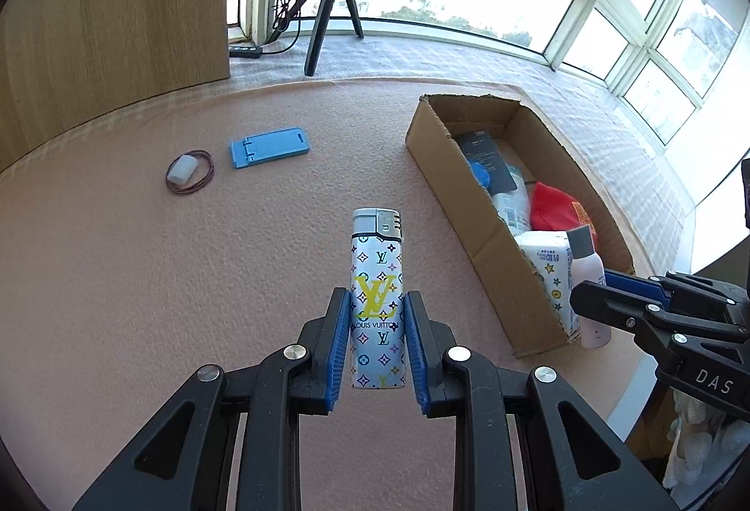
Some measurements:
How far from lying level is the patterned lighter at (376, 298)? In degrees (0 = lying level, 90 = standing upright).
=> 9°
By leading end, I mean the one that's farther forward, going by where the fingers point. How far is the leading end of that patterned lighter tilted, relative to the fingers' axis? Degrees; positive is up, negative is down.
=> 50
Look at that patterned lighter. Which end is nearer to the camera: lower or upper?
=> lower
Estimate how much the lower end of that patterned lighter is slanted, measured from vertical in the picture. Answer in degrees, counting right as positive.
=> 1
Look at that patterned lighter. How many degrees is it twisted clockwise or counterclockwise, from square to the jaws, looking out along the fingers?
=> counterclockwise by 2°
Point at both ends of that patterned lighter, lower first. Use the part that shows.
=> (378, 388) and (374, 208)
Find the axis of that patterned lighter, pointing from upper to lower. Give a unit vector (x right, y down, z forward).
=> [0.02, 0.95, -0.30]
